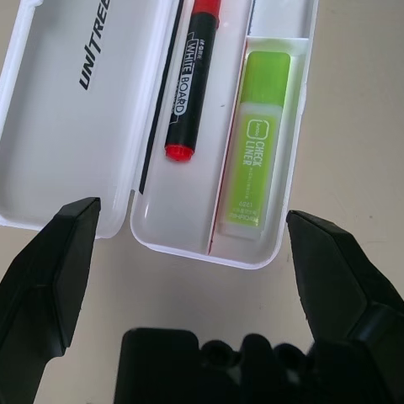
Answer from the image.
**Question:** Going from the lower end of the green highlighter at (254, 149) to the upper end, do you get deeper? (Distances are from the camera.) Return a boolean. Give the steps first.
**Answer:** Ends: upper (267, 52); lower (241, 237)
Axis, lower to upper (right, down, forward): [0.16, -0.98, 0.14]
Result: True

